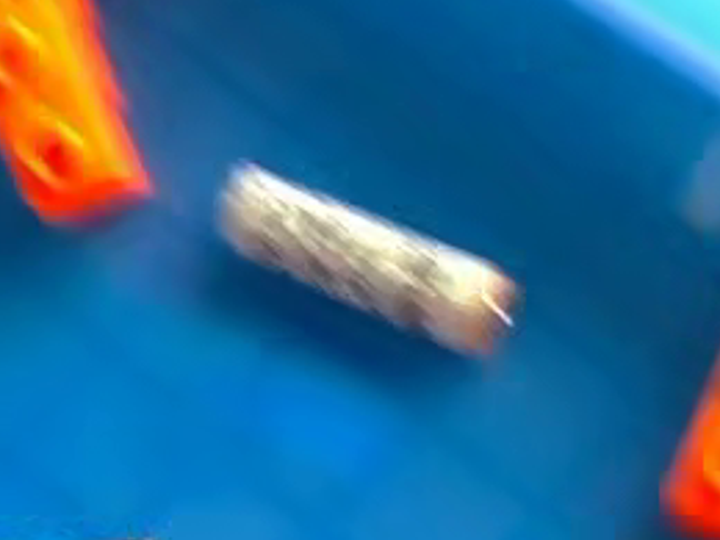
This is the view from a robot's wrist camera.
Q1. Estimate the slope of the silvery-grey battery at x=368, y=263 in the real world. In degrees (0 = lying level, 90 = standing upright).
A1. 5 degrees

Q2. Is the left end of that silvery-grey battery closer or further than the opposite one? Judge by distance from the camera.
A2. further

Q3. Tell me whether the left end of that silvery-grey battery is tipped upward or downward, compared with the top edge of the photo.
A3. upward

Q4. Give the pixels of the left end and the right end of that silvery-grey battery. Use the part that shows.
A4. x=220, y=199 and x=511, y=324

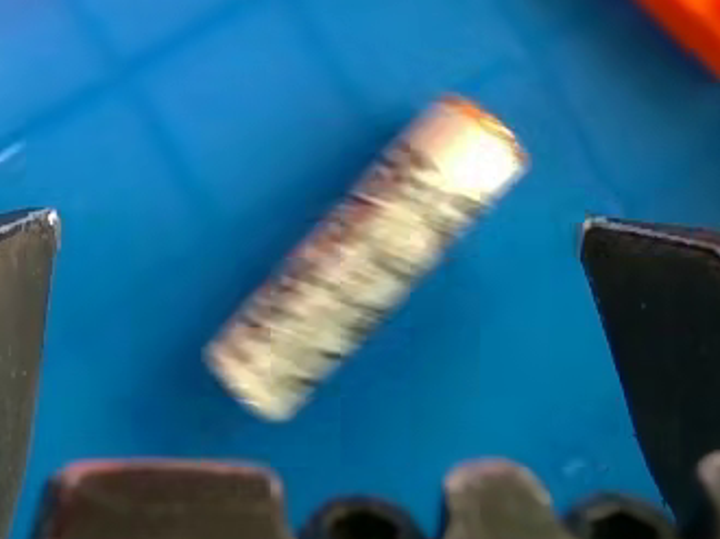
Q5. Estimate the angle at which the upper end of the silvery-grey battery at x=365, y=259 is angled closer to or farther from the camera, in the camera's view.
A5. farther from the camera by 3 degrees

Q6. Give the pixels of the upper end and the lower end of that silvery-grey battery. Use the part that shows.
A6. x=497, y=120 and x=234, y=396

